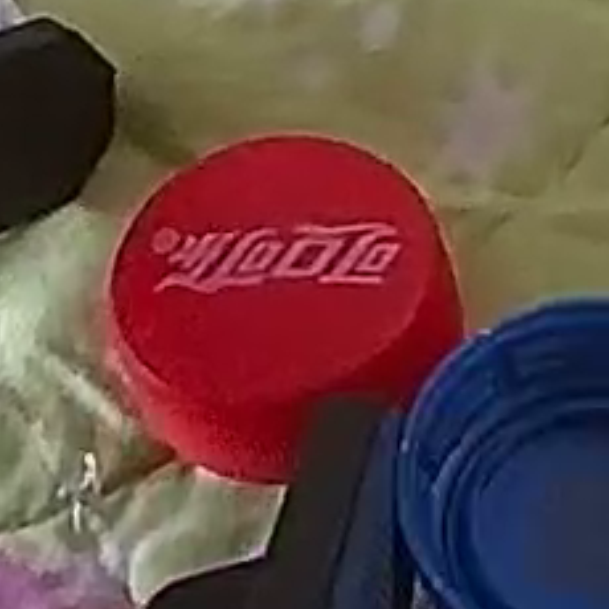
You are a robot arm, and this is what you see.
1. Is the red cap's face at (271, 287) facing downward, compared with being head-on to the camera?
No
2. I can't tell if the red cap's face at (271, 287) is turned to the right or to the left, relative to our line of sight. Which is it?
Left
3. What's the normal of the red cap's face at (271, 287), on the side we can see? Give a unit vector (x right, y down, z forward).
[-0.21, -0.48, -0.85]
